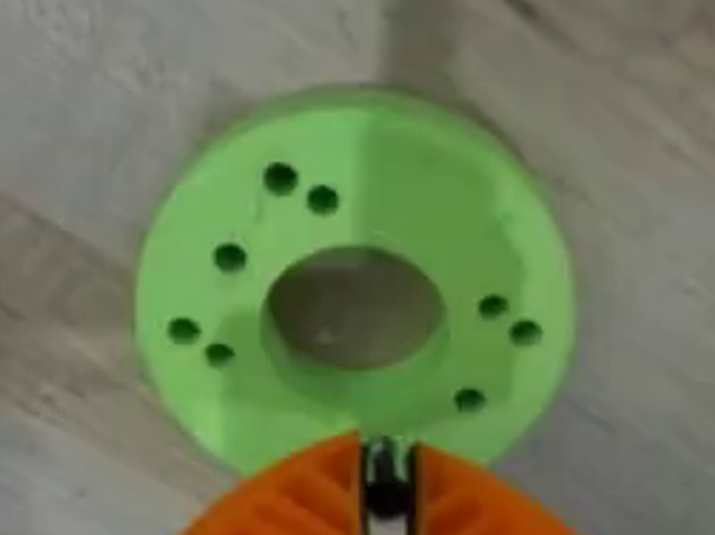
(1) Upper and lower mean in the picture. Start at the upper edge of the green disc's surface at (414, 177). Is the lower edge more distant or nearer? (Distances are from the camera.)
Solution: More distant.
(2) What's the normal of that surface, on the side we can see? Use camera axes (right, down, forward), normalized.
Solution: [-0.03, 0.40, -0.92]
